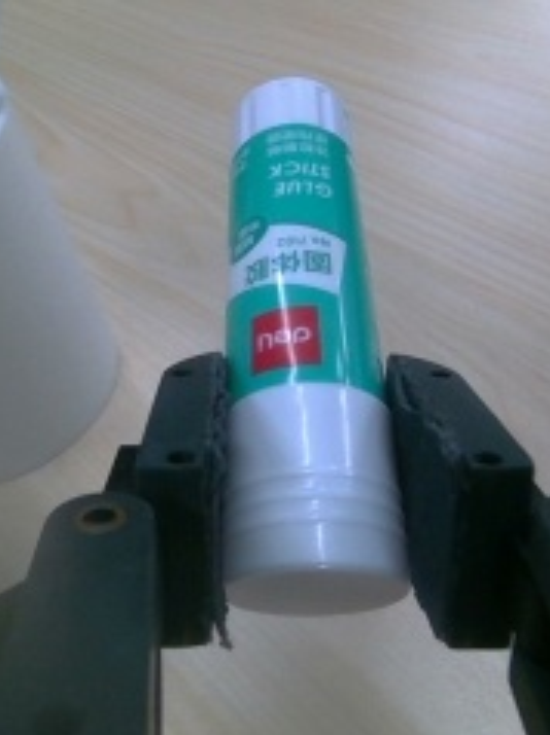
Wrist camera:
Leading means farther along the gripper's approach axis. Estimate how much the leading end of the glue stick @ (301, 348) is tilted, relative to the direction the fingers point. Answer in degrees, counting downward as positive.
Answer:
-39
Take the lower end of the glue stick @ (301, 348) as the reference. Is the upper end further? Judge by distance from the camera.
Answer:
Yes.
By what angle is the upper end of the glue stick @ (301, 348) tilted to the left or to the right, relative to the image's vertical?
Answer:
Left by 3 degrees.
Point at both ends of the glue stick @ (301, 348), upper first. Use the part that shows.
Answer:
(285, 80) and (316, 611)
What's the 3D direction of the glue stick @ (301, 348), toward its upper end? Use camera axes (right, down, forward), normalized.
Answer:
(-0.03, -0.84, 0.55)
